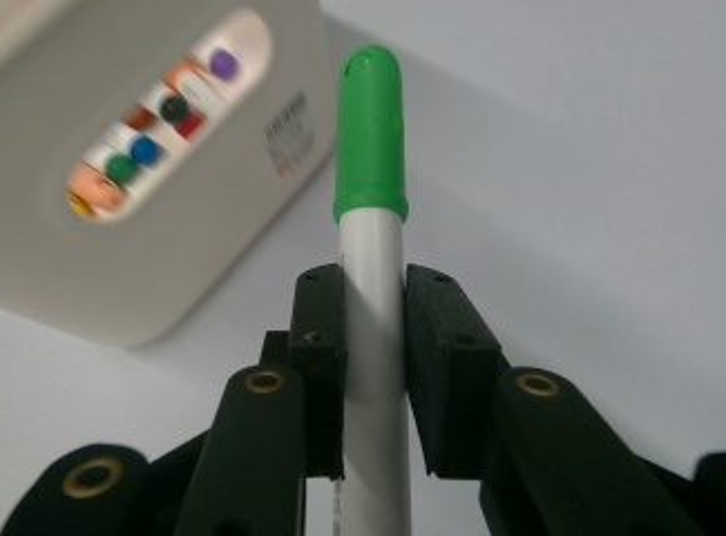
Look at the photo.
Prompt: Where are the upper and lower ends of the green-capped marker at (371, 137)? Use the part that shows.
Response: (374, 45) and (368, 220)

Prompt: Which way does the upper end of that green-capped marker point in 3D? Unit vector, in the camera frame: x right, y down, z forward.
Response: [0.04, -0.94, 0.34]

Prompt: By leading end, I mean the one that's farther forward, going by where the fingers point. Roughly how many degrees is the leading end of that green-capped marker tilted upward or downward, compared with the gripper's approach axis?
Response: 52 deg up

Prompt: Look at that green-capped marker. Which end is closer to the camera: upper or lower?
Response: Lower

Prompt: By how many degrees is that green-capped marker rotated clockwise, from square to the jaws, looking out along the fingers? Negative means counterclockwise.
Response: 4

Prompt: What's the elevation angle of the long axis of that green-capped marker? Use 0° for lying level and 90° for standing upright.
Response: 3 deg

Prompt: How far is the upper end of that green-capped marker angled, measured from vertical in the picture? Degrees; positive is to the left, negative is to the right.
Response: -2

